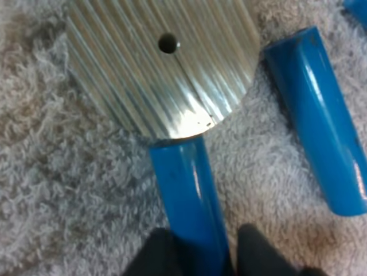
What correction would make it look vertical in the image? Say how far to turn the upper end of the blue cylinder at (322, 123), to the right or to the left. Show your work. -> Ends: upper (290, 35); lower (355, 215)
Result: turn it to the right by 20 deg
